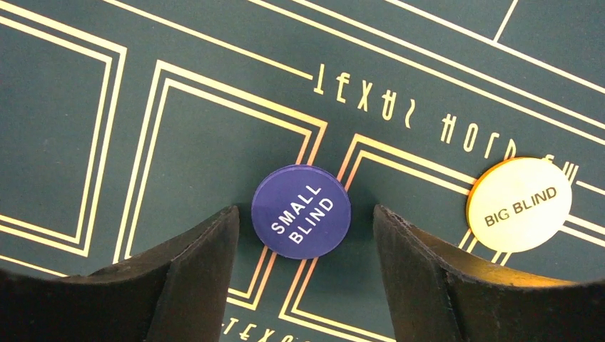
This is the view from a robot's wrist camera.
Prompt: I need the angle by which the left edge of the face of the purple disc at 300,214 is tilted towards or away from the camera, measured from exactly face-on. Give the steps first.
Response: Normal (right, down, forward): (-0.05, 0.25, -0.97)
Result: 4° away from the camera

